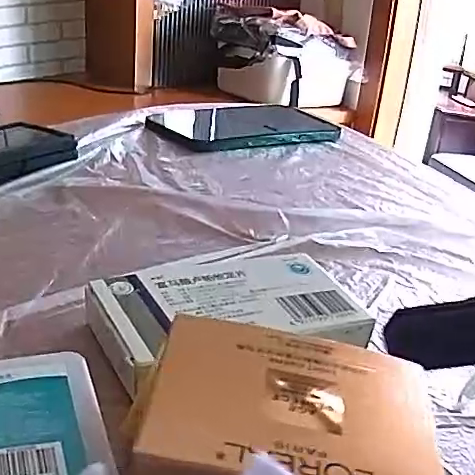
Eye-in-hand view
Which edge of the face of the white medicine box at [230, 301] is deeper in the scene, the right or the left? the right edge
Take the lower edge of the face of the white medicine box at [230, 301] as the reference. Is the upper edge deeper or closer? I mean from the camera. deeper
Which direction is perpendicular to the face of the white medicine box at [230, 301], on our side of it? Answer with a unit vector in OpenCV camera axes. [0.12, -0.89, -0.44]
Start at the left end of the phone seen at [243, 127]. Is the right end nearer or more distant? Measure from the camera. more distant
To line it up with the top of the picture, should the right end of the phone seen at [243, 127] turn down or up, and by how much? turn it 1 deg down
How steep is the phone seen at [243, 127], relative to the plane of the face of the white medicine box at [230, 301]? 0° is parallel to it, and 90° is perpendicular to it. 0 deg
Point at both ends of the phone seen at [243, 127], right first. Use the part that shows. [341, 128] and [146, 132]
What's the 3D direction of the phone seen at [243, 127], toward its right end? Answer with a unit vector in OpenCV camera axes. [0.86, -0.12, 0.50]
